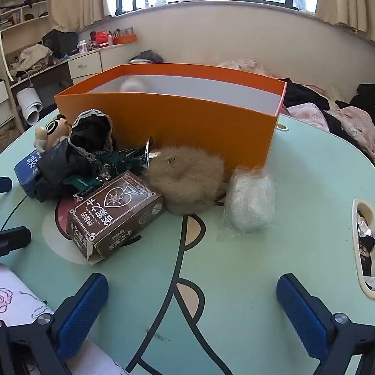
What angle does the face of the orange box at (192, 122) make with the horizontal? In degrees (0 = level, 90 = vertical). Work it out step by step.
Normal (right, down, forward): x=-0.45, y=0.66, z=-0.60
Up: x=-0.02, y=-0.71, z=-0.70
Result: 88°.
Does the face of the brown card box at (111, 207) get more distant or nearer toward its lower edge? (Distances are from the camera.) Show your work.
Normal (right, down, forward): x=0.02, y=-0.71, z=-0.70
Result: Nearer.
